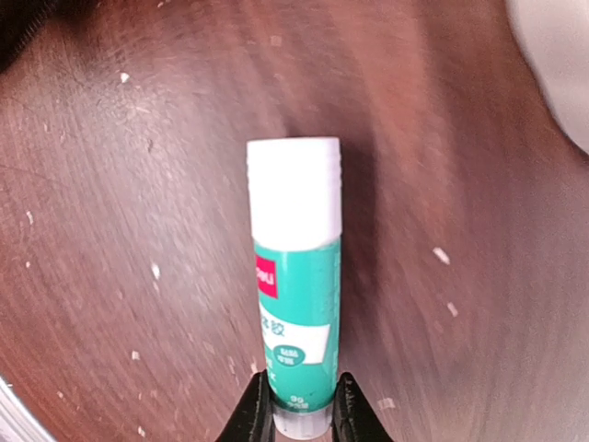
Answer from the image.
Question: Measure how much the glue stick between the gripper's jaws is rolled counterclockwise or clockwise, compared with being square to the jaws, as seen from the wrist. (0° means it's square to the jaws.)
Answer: 1 deg counterclockwise

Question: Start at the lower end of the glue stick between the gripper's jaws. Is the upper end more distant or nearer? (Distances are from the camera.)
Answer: Nearer

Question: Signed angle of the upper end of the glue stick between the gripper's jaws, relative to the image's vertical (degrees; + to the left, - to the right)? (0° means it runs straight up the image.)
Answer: 2

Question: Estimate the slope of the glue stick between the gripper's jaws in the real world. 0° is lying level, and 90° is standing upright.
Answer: 4 deg

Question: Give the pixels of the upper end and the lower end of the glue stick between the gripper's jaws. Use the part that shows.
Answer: (292, 138) and (304, 439)

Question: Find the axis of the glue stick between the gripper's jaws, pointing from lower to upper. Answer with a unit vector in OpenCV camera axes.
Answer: [-0.04, -0.97, -0.22]

